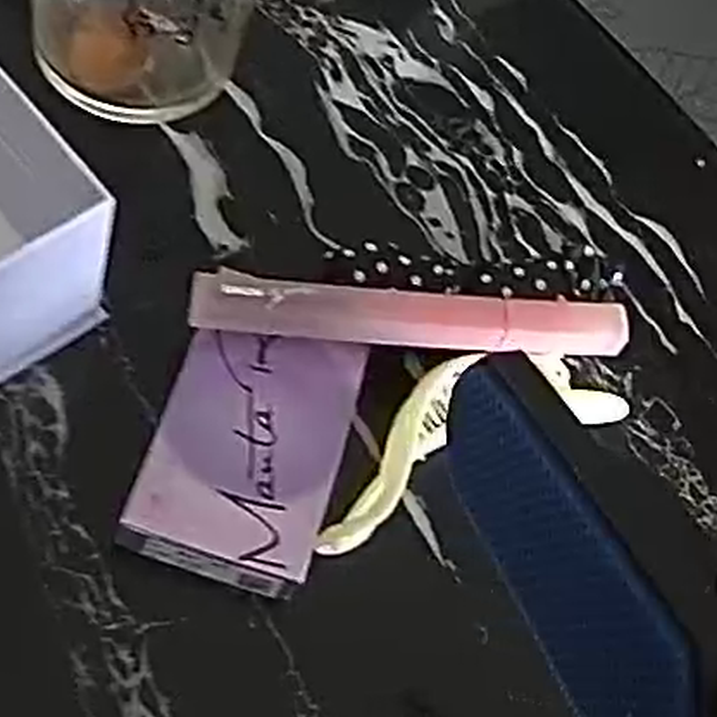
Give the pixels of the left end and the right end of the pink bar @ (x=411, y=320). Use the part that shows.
(x=191, y=301) and (x=630, y=331)

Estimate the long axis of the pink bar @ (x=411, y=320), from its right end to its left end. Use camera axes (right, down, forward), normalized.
x=-0.98, y=-0.09, z=-0.17

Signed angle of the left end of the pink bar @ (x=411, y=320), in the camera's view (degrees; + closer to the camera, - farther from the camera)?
13

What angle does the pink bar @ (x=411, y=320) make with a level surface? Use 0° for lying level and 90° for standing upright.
5°

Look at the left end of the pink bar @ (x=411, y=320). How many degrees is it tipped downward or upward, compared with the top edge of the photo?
Up by 4°

